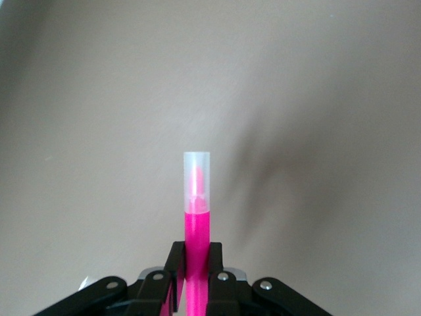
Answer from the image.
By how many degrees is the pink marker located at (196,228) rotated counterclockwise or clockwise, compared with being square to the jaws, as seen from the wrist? CW by 1°
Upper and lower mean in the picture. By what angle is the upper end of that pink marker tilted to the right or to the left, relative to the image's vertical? 0°
